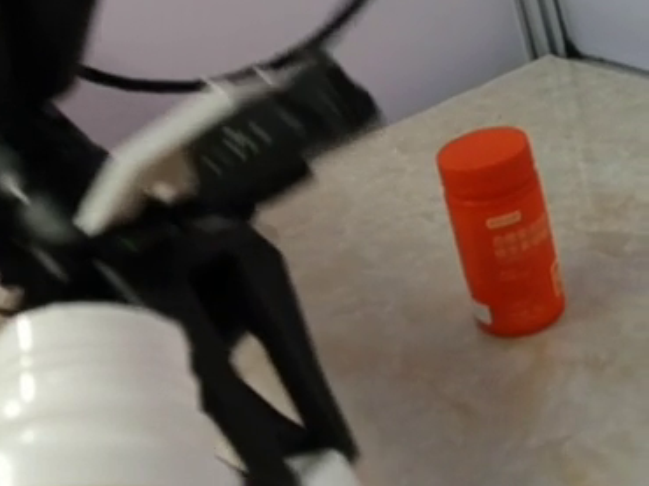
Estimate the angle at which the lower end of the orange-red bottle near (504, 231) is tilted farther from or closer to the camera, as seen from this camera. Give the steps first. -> Ends: lower (524, 334); upper (482, 129)
Axis, upper to lower (right, down, forward): [0.24, 0.88, 0.40]
Result: 26° farther from the camera
